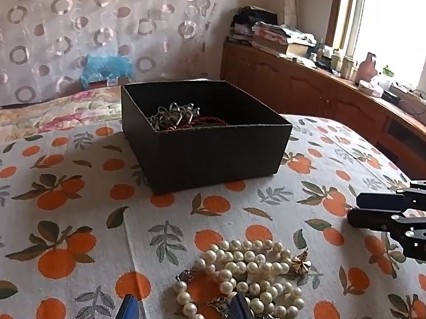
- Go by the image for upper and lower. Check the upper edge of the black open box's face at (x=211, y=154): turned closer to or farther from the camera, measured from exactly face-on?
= closer to the camera
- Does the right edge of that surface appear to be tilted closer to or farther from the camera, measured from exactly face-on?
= farther from the camera
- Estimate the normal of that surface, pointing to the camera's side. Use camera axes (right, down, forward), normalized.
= (0.44, 0.53, -0.72)
